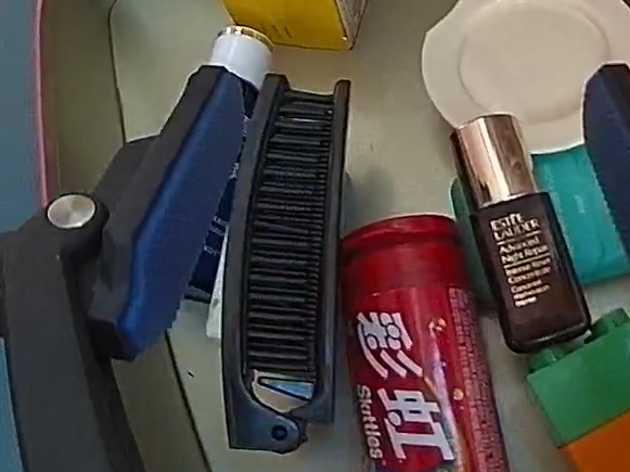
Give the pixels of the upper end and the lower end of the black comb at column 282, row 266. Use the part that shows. column 295, row 75 and column 275, row 453
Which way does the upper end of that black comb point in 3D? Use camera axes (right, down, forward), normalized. (0.05, -0.94, 0.33)
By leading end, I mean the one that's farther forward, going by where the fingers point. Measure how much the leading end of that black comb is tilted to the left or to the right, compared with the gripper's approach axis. 2° left.
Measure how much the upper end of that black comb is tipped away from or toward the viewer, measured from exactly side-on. 18° away.
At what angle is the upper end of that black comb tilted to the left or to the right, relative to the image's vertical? 3° right.
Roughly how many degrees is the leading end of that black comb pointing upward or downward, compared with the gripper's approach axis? 28° up.
